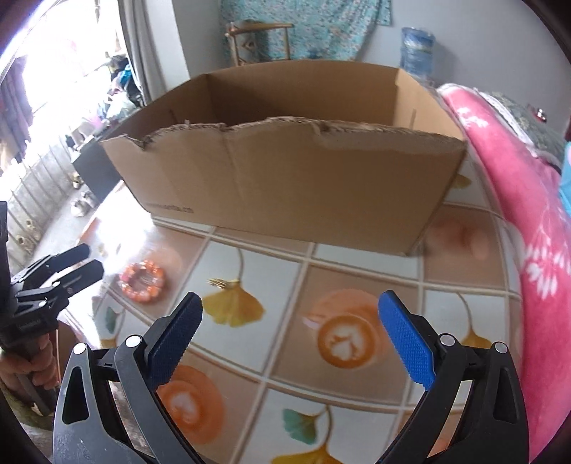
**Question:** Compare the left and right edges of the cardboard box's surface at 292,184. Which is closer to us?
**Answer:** Right.

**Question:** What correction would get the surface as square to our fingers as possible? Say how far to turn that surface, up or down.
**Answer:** Turn it 42° up.

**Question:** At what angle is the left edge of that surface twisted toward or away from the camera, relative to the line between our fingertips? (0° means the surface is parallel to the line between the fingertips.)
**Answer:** 14° away.

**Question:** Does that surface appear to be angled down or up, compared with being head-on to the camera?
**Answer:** Down.

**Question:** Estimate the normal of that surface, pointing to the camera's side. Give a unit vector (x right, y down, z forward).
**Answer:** (-0.26, 0.80, -0.54)

